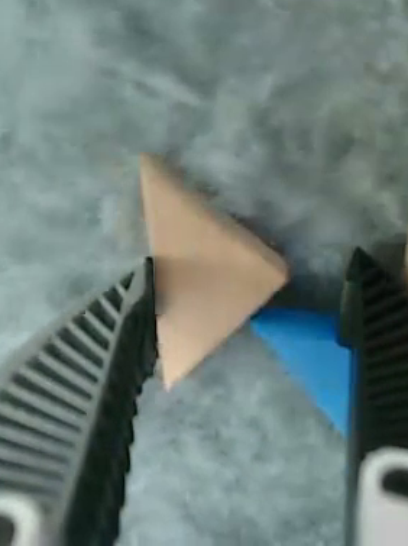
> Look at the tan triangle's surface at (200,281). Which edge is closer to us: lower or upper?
Upper.
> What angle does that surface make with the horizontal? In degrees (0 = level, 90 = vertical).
6 deg.
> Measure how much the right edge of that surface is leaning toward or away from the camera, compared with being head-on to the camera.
8 deg toward.
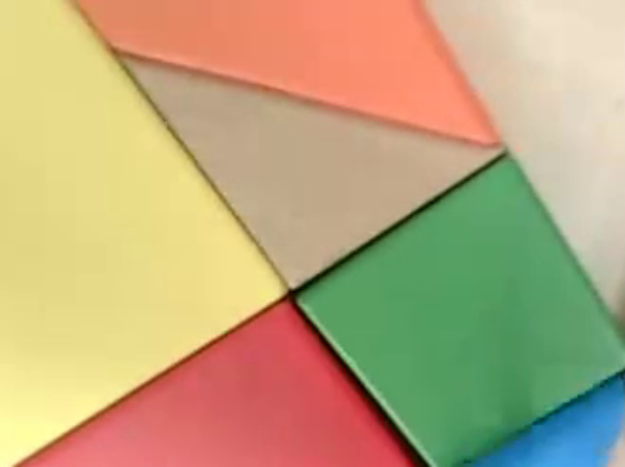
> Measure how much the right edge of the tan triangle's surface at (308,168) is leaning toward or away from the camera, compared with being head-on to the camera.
9 deg toward.
